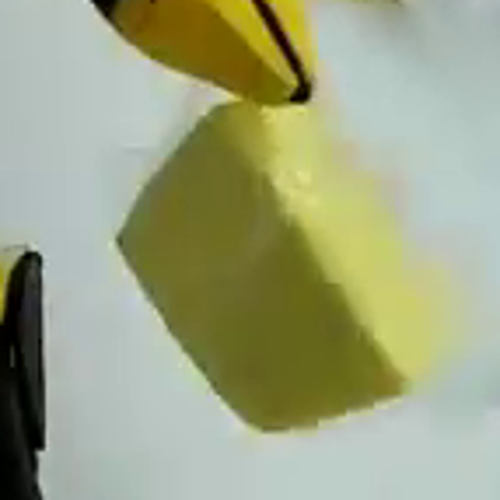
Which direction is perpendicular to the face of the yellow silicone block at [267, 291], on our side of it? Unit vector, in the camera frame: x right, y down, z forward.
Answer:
[-0.61, 0.29, -0.74]
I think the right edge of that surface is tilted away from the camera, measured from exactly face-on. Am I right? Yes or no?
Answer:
no
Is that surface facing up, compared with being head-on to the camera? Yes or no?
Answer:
no
